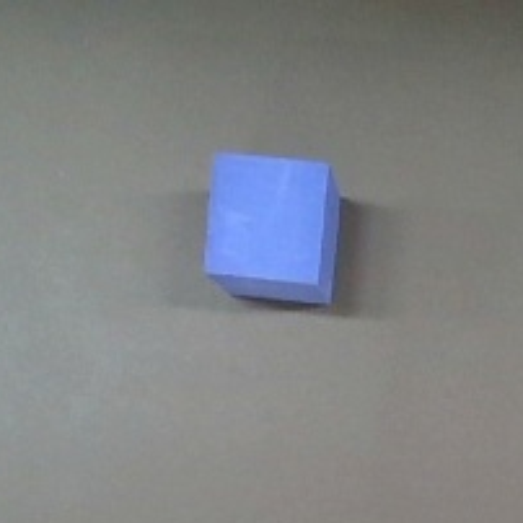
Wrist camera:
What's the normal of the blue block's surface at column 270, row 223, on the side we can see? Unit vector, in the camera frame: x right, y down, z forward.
(-0.11, -0.18, -0.98)
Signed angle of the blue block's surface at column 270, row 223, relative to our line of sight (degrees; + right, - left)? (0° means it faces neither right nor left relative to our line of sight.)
-6
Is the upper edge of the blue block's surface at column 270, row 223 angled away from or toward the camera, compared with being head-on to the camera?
away
